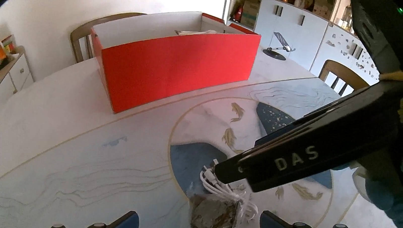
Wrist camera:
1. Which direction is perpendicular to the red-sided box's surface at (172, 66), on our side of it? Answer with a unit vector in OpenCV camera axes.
x=0.52, y=0.62, z=-0.59
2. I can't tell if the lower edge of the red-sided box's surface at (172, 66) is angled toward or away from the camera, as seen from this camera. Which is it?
Away from the camera
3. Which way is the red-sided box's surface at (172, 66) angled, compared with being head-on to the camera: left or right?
Right
